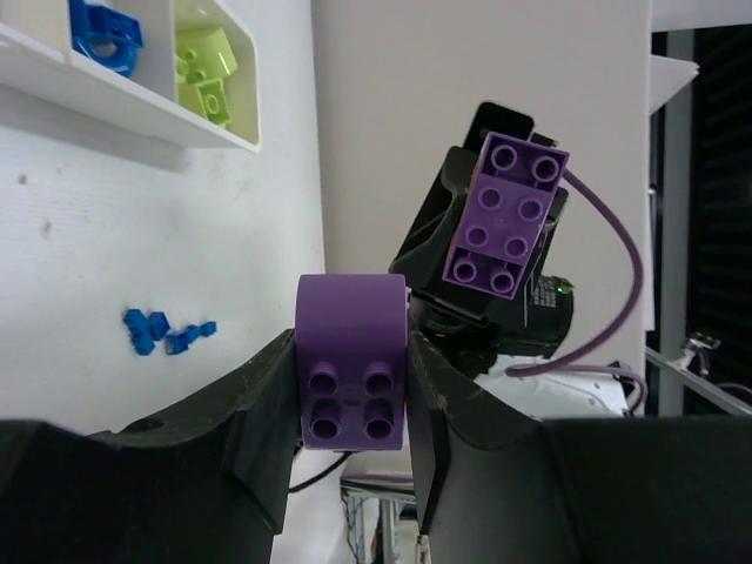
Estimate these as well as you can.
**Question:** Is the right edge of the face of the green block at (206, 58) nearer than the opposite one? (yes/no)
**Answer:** No.

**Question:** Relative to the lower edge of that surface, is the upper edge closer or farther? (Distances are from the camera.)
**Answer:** Closer.

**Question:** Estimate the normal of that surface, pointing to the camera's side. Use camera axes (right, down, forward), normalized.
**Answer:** [0.41, 0.65, -0.64]

